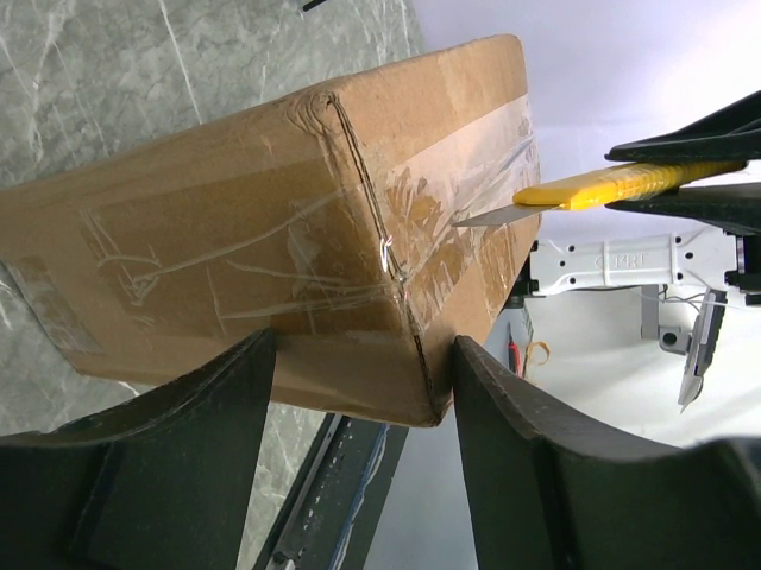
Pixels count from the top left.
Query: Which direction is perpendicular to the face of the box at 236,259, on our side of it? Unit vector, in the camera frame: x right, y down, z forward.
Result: [-0.46, 0.48, -0.75]
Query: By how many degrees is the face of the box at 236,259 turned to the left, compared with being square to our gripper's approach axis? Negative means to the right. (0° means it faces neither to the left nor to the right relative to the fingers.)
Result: 28
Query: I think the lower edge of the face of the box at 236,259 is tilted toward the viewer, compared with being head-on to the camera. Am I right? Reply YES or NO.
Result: NO
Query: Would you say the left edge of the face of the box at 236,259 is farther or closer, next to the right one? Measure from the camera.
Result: farther
